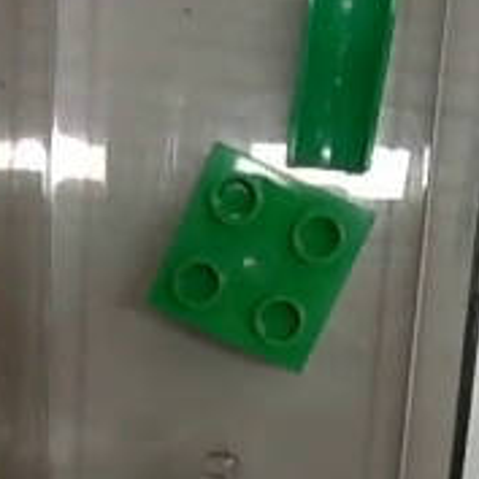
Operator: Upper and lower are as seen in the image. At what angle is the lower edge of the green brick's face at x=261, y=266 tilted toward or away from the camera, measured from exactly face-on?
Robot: 4 degrees away.
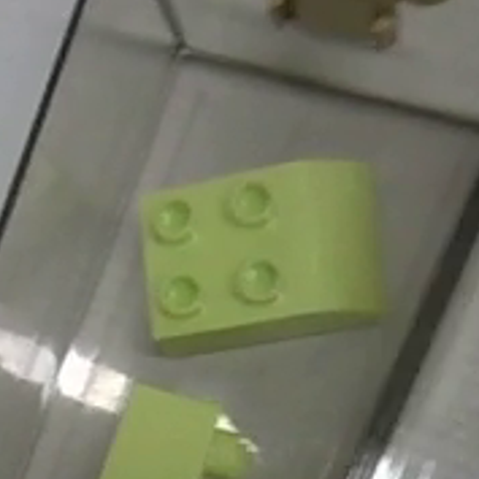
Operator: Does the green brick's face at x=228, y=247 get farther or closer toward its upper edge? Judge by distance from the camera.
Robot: Farther.
